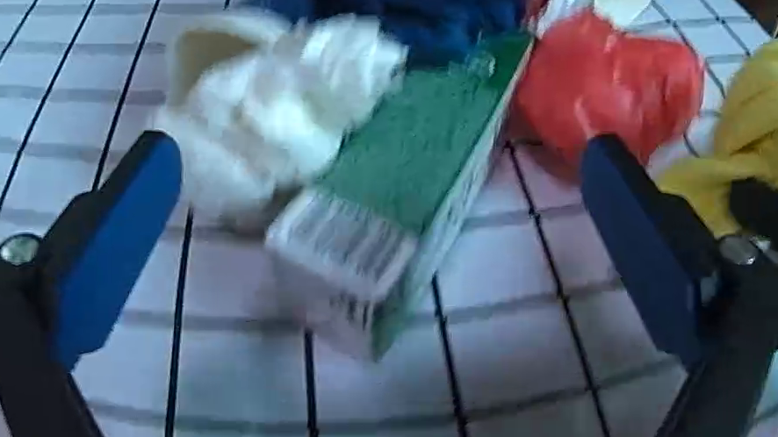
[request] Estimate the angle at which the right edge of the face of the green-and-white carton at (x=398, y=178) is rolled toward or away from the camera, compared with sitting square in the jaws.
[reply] 3 degrees away
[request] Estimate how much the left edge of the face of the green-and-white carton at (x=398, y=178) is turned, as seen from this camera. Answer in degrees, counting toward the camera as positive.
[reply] 6
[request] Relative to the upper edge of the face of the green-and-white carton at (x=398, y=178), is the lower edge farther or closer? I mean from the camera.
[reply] closer
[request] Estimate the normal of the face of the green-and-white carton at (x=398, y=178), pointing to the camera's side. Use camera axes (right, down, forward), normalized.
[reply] (0.08, -0.53, -0.84)
